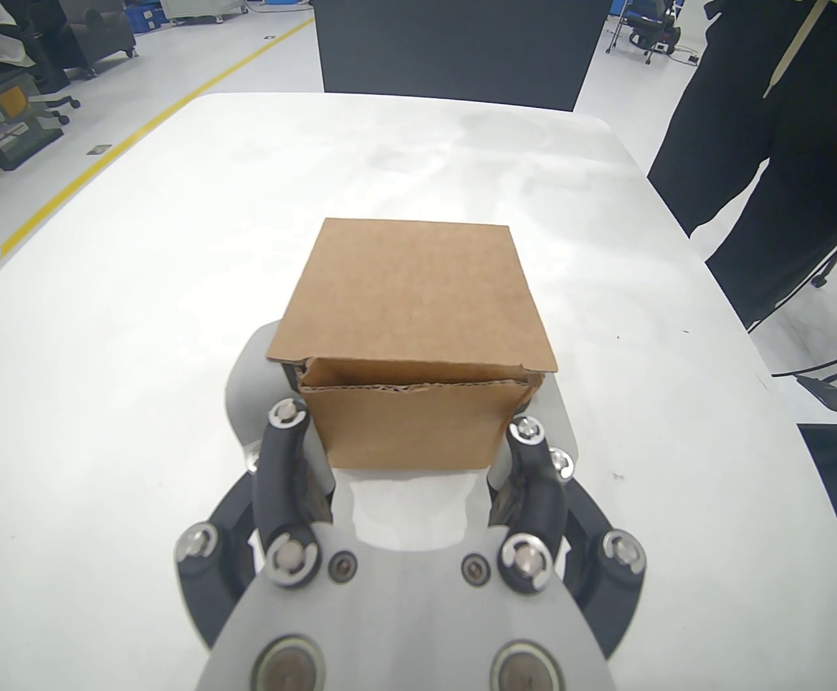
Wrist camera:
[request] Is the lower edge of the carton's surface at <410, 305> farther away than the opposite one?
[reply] Nope
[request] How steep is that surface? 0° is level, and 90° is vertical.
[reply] 5 degrees
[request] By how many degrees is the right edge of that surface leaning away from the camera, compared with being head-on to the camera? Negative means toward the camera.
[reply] 2
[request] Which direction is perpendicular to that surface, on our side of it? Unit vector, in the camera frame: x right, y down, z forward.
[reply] [0.04, -0.62, -0.78]
